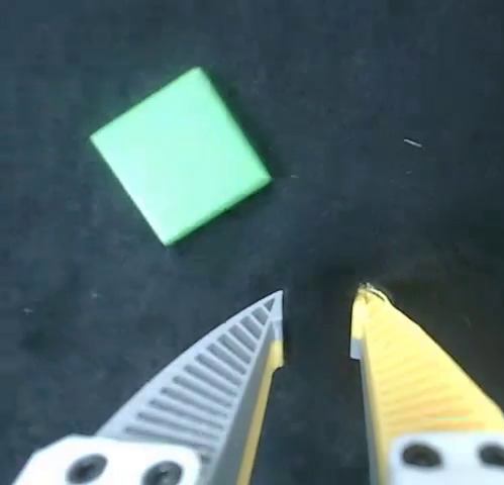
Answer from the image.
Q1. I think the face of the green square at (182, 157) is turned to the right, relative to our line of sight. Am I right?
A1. no

